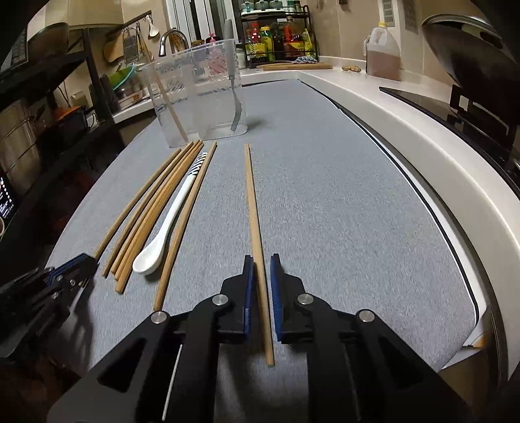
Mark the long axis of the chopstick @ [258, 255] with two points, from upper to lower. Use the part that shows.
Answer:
[245, 144] and [271, 365]
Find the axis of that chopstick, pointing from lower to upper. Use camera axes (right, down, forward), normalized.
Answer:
(-0.10, -0.69, 0.72)
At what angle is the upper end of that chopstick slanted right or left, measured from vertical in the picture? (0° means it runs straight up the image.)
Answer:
Left by 7 deg.
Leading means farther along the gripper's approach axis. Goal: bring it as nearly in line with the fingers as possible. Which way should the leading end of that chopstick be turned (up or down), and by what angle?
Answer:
Turn it down by 29 deg.
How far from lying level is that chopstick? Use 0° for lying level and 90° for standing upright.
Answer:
1 deg.
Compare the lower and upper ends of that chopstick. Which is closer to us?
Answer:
Lower.
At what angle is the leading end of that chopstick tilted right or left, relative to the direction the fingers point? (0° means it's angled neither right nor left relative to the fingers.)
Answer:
Left by 7 deg.
